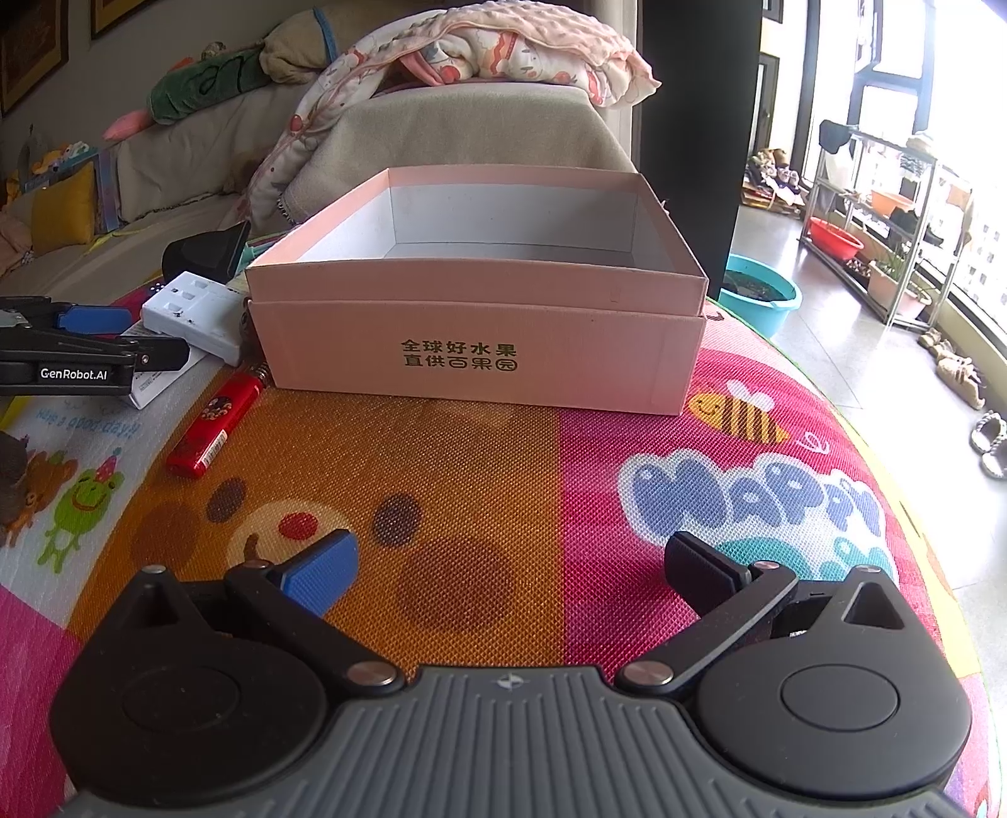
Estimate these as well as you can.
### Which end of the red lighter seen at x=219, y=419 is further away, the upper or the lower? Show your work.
Ends: upper x=265, y=364; lower x=176, y=477
Axis, lower to upper (right, down, forward): x=0.19, y=-0.64, z=0.74
Result: Upper

